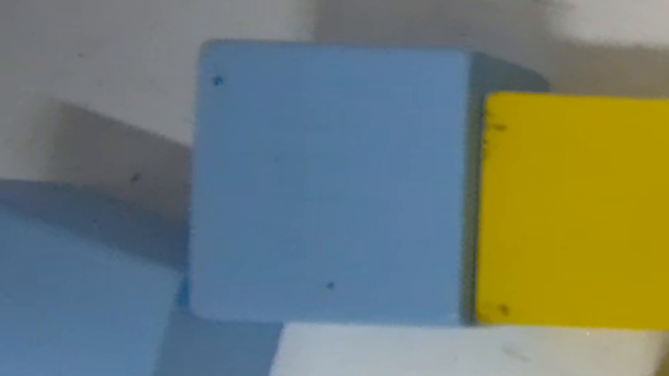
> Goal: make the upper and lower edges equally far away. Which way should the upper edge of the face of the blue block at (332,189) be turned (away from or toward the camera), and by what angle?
turn it toward the camera by 4 deg
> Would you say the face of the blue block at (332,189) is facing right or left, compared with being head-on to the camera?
left
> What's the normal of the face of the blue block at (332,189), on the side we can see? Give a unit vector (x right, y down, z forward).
x=-0.63, y=-0.05, z=-0.78
